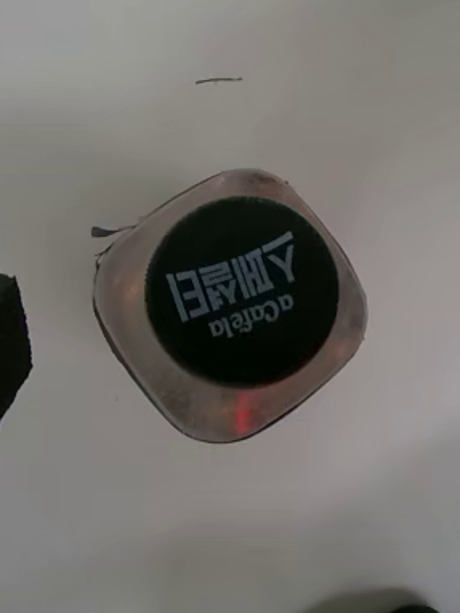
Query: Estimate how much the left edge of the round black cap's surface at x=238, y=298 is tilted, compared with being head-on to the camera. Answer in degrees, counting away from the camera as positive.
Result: -2
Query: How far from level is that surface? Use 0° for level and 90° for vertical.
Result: 1°.
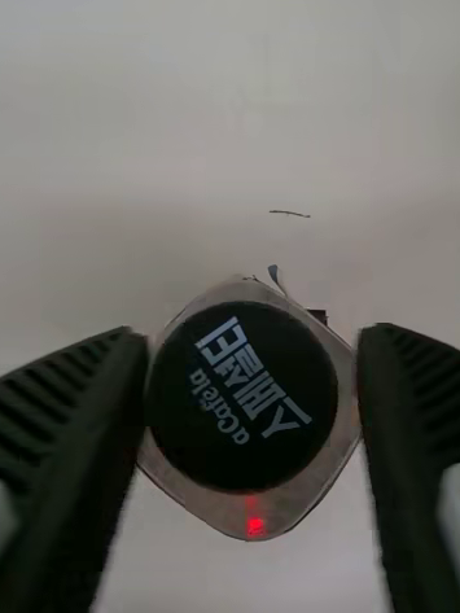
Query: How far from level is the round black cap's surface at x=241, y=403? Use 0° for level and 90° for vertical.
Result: 12°.
